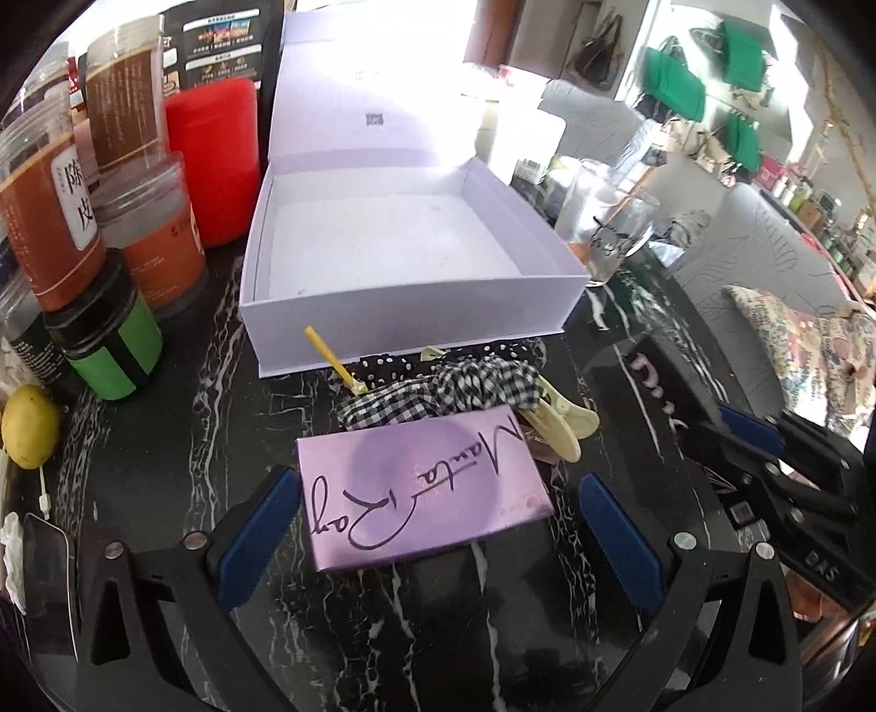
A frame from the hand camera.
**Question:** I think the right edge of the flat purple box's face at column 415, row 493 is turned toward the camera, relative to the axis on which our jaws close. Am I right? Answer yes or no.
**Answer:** no

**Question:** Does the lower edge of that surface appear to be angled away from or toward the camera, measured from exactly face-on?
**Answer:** toward the camera

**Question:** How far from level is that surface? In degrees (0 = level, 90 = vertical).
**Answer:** 1 degree

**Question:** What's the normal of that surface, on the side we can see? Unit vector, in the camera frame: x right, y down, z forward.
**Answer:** [0.17, -0.59, -0.79]

